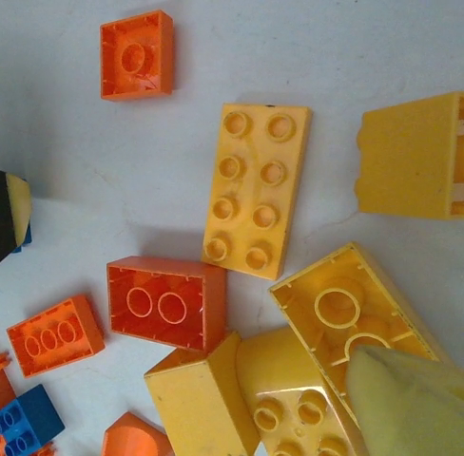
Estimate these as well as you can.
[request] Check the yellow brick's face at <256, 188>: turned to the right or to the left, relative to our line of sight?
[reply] left
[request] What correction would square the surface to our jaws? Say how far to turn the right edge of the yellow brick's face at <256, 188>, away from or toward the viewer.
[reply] turn it 32 deg away from the viewer
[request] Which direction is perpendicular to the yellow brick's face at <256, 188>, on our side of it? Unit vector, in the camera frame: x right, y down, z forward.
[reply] (-0.37, 0.10, -0.93)
